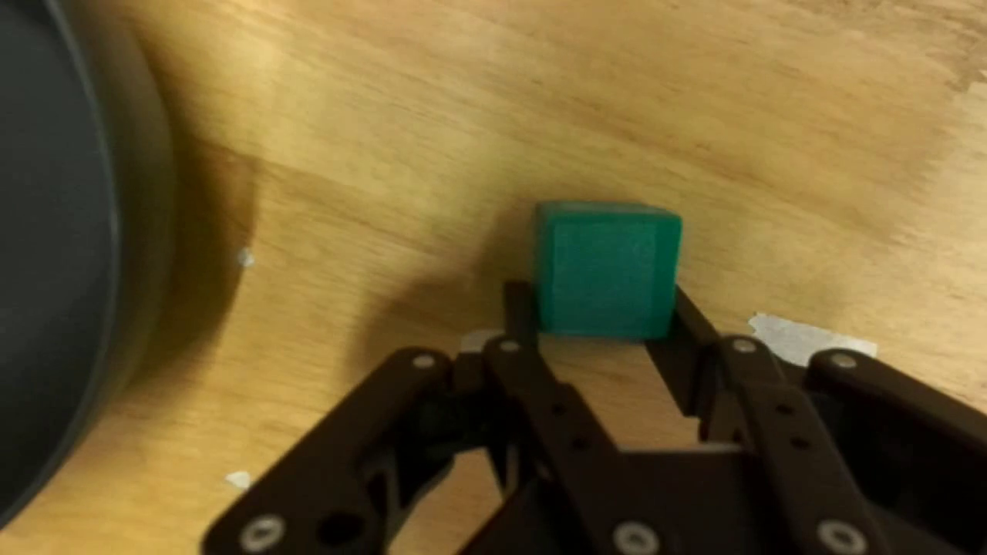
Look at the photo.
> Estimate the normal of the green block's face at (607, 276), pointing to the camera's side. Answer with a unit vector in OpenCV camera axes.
x=0.00, y=0.26, z=-0.97
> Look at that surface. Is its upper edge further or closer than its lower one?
closer
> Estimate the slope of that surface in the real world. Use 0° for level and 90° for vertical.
1°
